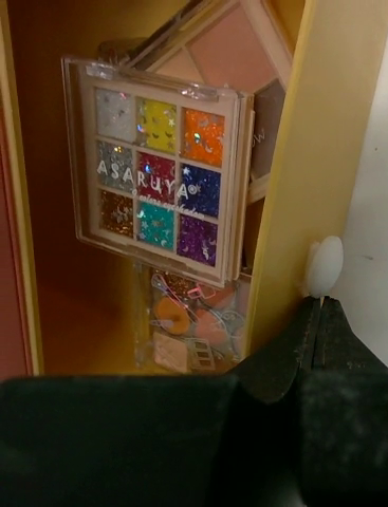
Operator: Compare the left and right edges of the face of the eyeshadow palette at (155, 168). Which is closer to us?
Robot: Right
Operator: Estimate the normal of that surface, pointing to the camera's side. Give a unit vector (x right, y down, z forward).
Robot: x=-0.60, y=0.25, z=-0.76
